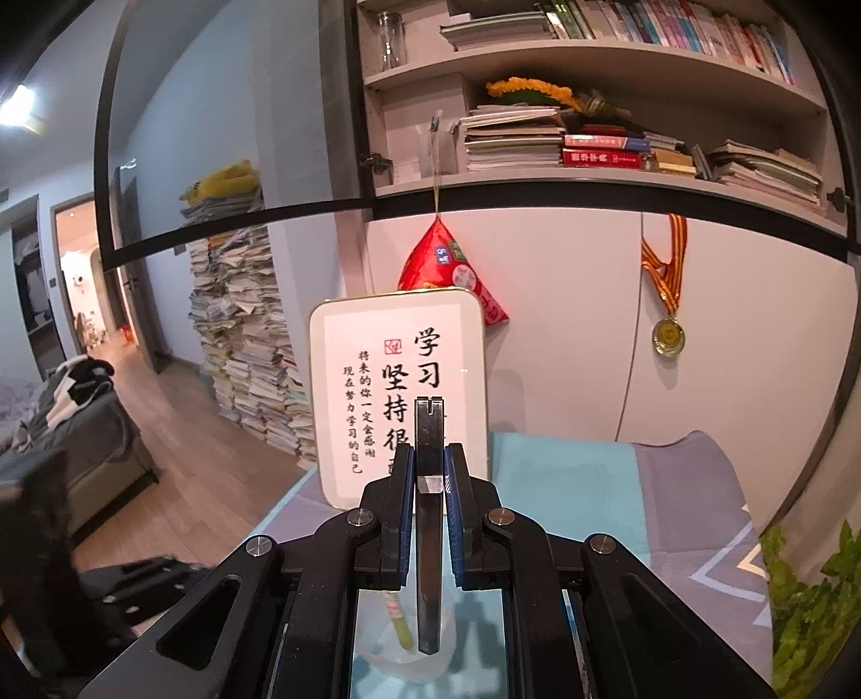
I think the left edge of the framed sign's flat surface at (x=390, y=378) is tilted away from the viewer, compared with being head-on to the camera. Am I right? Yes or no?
yes
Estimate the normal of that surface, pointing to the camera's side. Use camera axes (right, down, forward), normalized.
[-0.13, -0.04, -0.99]
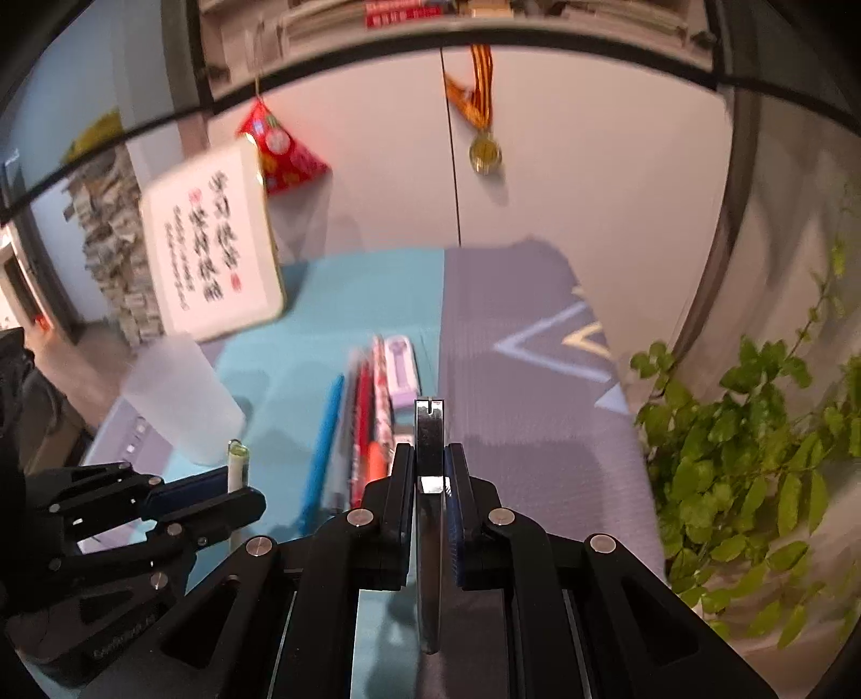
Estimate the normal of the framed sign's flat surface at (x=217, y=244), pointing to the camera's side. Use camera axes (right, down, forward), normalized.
[0.13, 0.27, -0.95]
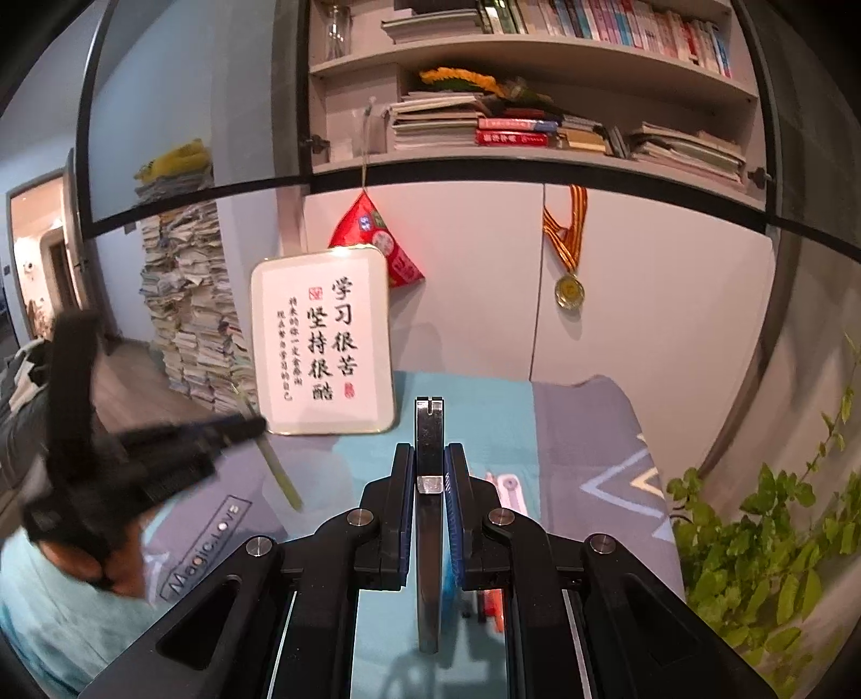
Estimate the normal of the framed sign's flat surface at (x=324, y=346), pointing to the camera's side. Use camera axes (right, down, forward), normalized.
[0.03, 0.04, -1.00]
